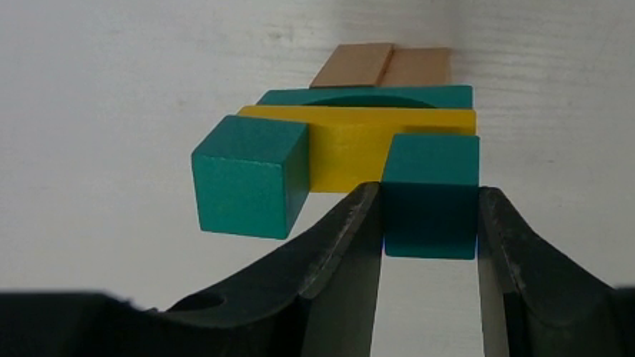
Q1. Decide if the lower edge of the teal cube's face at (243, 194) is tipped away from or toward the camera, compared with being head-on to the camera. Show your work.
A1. Normal (right, down, forward): [-0.23, 0.41, -0.88]
Result: Away from the camera

